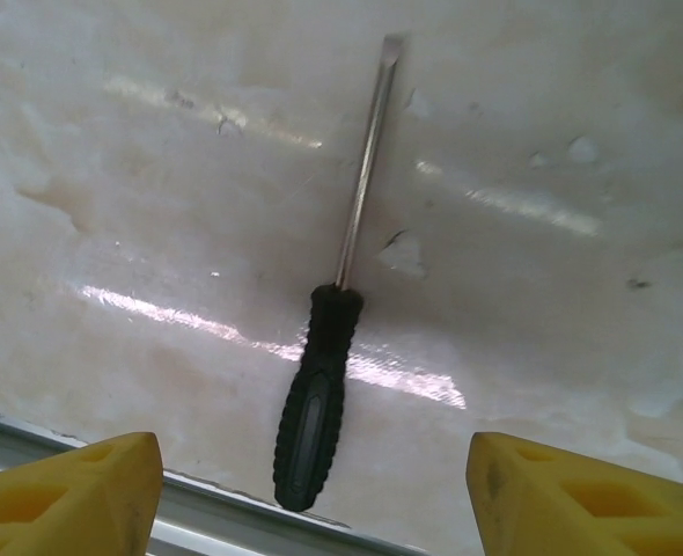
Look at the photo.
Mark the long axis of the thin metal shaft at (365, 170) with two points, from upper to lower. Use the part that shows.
(394, 35) and (339, 288)
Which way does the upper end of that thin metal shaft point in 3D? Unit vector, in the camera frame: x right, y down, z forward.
(0.21, -0.95, -0.22)
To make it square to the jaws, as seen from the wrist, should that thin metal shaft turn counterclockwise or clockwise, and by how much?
Turn it counterclockwise by 11°.
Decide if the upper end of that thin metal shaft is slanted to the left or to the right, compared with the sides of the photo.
To the right.
